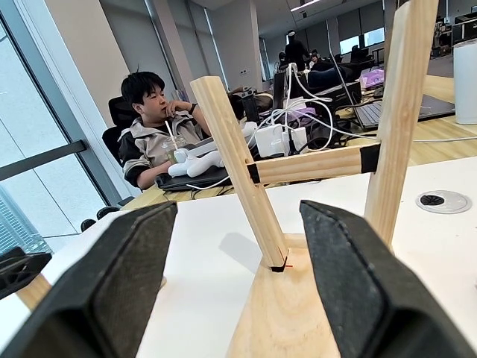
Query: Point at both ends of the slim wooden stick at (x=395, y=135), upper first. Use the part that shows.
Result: (x=415, y=0) and (x=375, y=243)
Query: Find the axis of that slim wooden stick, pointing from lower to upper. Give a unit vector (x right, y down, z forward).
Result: [-0.05, -0.96, -0.28]
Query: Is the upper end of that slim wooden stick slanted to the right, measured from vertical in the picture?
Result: yes
